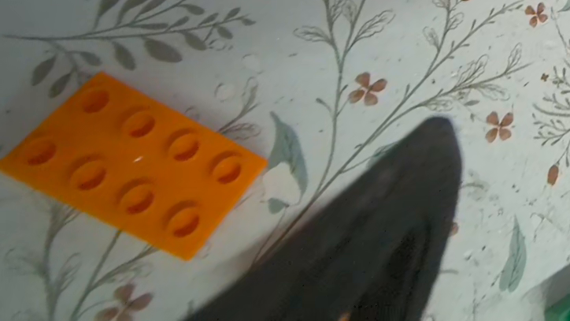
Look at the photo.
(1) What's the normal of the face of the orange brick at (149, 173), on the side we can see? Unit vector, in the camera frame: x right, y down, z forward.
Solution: (-0.10, 0.02, -0.99)
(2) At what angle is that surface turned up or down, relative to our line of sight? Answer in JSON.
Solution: {"direction": "none", "degrees": 0}
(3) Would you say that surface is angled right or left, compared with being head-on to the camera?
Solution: Left
